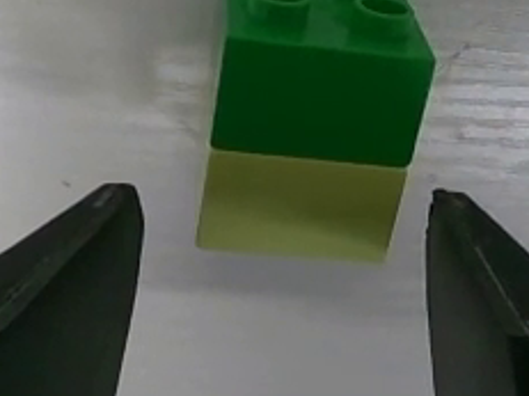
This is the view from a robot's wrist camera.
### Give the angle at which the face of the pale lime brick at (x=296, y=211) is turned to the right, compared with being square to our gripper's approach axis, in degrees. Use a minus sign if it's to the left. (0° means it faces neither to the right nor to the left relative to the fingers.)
4

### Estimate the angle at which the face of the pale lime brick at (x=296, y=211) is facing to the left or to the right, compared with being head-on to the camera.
right by 4 degrees

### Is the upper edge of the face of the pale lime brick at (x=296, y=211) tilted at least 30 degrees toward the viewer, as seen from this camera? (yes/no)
yes

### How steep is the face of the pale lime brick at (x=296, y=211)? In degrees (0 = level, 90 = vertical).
3 degrees

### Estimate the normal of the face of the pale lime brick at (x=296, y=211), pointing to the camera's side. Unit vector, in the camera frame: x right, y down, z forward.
x=0.03, y=0.61, z=-0.79

